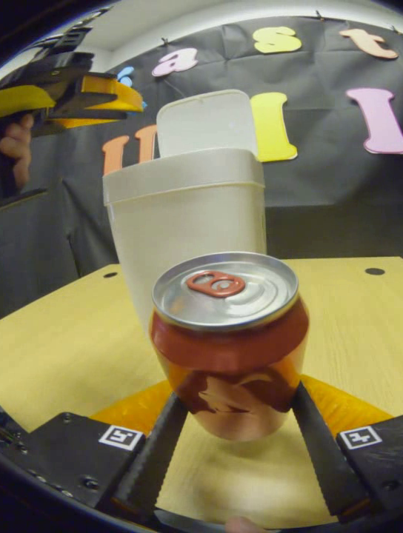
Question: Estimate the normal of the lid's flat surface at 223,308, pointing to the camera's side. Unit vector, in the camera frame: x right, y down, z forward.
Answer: (-0.17, -0.82, -0.54)

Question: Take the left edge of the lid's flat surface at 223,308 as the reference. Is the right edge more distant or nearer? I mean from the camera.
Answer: nearer

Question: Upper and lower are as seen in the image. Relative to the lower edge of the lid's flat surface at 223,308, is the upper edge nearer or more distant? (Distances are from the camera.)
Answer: more distant

